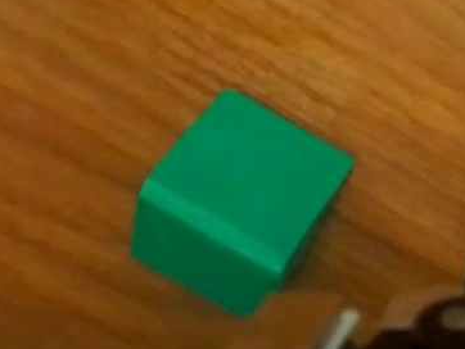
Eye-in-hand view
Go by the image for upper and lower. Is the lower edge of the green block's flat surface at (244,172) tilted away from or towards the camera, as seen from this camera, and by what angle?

Towards the camera by 34 degrees

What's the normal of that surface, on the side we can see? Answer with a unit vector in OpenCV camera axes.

(0.17, -0.55, -0.82)

